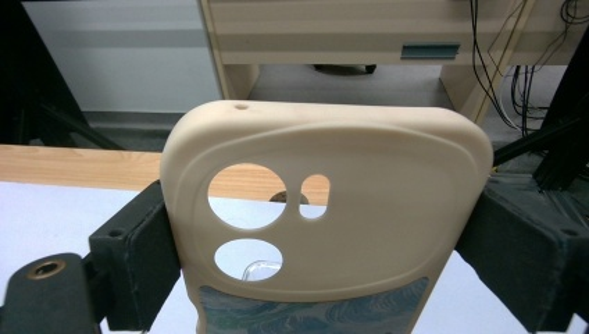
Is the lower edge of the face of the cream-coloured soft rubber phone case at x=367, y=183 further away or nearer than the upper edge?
Further away.
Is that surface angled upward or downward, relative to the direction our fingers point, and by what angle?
Downward by 10°.
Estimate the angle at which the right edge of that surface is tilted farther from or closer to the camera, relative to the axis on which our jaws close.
Farther from the camera by 3°.
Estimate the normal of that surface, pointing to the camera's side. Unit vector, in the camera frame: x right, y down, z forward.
(0.06, 0.47, -0.88)
